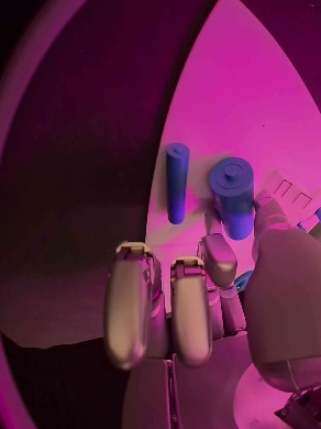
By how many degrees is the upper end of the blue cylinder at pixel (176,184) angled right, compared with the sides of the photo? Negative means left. 1
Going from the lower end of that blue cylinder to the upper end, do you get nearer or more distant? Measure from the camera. nearer
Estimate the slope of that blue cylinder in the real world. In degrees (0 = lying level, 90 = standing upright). 2°
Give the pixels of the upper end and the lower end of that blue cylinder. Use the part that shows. (178,143) and (176,224)
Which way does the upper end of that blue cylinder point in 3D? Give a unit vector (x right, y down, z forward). x=-0.10, y=-0.71, z=-0.69
